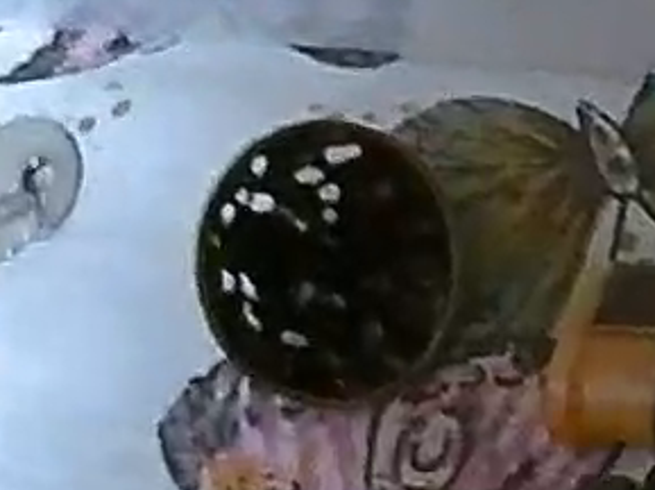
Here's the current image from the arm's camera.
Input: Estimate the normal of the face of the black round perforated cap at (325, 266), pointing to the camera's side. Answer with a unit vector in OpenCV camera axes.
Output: x=0.27, y=0.14, z=-0.95
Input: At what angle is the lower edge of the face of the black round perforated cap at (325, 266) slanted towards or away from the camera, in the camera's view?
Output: away from the camera by 9°
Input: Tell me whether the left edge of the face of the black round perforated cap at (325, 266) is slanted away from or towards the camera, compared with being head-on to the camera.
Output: towards the camera
